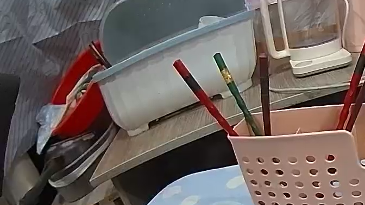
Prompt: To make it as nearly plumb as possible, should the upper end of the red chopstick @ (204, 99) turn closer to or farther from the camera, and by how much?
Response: Turn it closer to the camera by 7°.

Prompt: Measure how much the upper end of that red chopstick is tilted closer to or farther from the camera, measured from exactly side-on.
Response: Closer by 6°.

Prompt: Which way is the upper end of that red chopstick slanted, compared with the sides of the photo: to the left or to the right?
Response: Left.

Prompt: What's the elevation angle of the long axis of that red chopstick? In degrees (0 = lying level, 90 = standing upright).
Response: 68°.

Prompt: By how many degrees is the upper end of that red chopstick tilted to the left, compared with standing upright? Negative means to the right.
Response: 21

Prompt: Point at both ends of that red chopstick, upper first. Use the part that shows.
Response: (175, 60) and (235, 137)

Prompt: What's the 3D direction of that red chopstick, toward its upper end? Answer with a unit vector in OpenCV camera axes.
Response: x=-0.66, y=-0.74, z=-0.07

